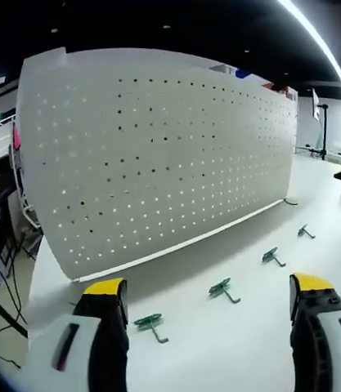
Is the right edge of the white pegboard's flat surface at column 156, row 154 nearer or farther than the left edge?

Farther

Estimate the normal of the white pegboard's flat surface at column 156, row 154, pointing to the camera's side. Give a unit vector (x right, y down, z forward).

x=0.43, y=0.30, z=-0.85

